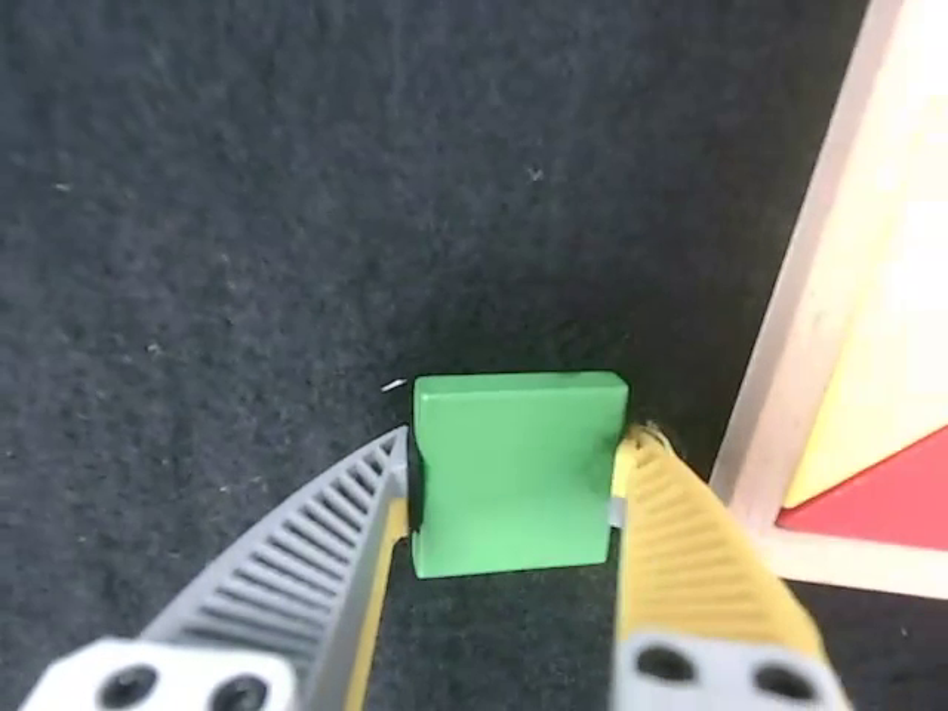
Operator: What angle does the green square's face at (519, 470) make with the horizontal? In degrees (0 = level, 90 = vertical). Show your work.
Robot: Normal (right, down, forward): [0.09, 0.38, -0.92]
Up: [0.02, 0.34, -0.94]
Result: 4°
